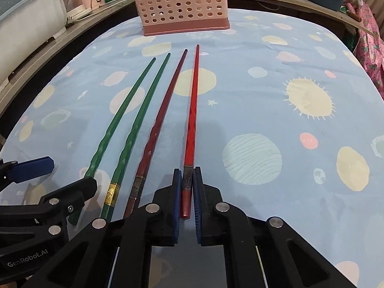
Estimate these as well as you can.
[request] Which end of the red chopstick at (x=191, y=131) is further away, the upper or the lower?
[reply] Upper.
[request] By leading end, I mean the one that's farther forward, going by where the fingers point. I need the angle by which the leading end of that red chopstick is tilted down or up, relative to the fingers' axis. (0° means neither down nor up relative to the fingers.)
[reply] Up by 39°.
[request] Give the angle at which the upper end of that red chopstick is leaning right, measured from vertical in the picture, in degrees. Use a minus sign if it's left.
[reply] 5
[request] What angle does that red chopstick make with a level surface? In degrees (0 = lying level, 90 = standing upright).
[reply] 1°.
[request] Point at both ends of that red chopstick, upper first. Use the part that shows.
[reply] (x=198, y=44) and (x=184, y=218)
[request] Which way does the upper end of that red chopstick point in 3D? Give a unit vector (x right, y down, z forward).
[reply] (0.06, -0.84, 0.54)
